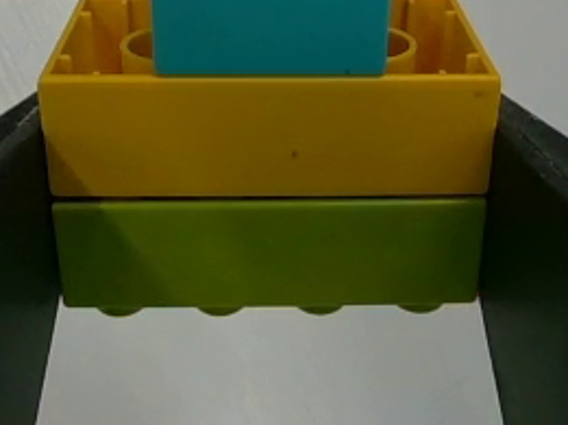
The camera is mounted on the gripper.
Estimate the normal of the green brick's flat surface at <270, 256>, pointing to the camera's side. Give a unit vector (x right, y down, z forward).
(0.03, 0.62, -0.79)
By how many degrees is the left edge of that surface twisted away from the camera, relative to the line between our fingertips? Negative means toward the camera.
-2
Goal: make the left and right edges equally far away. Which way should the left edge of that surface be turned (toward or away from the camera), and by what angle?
Turn it away from the camera by 1 degree
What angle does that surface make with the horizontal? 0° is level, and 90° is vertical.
47 degrees
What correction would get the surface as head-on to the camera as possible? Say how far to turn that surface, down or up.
Turn it up by 41 degrees
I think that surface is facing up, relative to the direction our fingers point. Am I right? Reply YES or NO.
YES
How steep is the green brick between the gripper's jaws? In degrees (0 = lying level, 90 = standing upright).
10 degrees
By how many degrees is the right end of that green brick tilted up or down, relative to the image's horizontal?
Up by 1 degree
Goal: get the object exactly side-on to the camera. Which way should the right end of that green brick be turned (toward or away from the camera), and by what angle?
Turn it toward the camera by 1 degree
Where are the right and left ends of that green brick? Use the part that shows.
<487, 251> and <52, 256>
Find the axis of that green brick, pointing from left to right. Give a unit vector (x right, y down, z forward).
(1.00, -0.01, 0.03)
